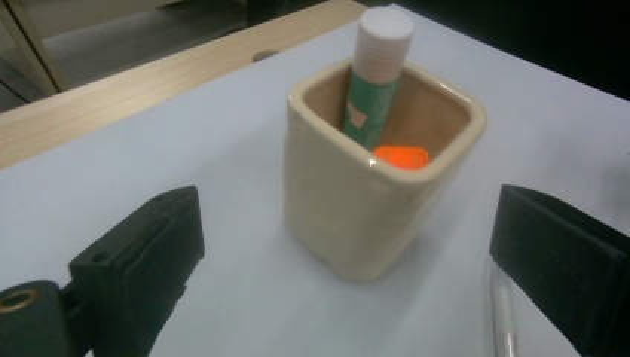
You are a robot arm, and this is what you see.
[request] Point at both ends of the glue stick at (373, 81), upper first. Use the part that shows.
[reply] (392, 8) and (357, 146)
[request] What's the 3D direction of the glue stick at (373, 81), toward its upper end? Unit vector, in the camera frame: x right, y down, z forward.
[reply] x=0.06, y=-0.55, z=-0.83
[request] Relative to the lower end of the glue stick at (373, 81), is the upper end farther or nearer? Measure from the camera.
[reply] nearer
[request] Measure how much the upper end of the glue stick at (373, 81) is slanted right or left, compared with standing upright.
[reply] 1 degree left
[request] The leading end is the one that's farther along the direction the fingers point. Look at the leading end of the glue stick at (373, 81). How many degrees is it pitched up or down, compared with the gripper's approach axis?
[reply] 51 degrees down
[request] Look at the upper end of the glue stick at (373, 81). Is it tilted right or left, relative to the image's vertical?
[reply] right
